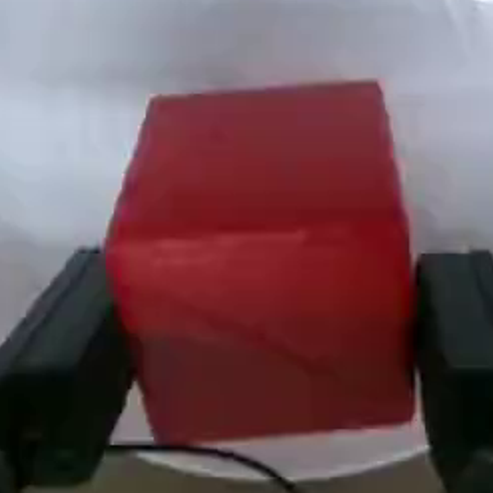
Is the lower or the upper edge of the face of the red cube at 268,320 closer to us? upper
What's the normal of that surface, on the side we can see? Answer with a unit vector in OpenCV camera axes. [-0.06, 0.61, -0.79]
